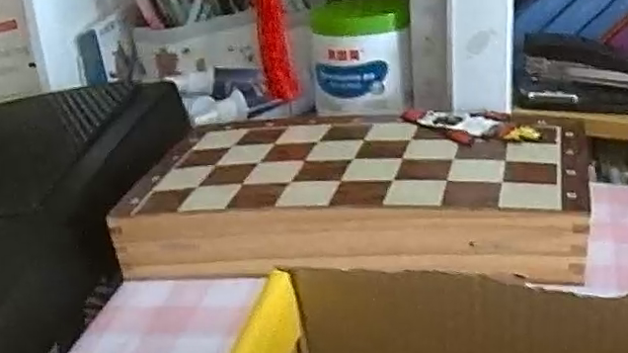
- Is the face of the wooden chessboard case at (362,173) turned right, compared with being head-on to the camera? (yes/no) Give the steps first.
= Normal (right, down, forward): (-0.13, -0.90, -0.42)
Result: No.
